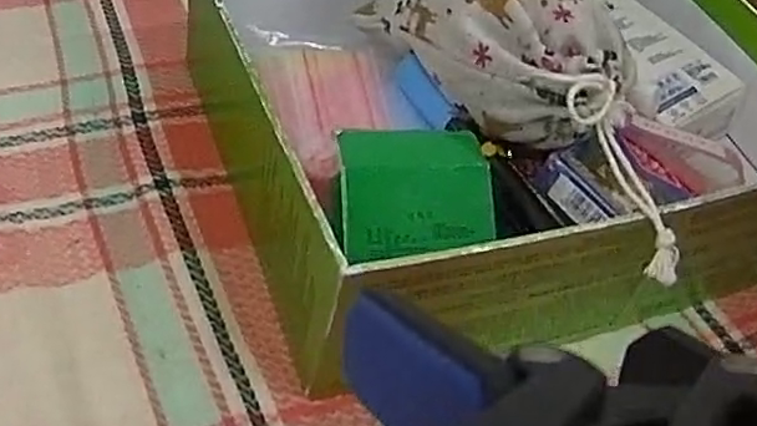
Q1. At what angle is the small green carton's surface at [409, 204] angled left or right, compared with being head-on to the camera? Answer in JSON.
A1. {"direction": "right", "degrees": 18}

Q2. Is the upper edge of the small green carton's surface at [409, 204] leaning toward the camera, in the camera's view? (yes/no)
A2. No

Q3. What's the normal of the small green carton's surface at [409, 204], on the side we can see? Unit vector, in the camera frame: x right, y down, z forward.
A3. x=0.28, y=-0.13, z=-0.95

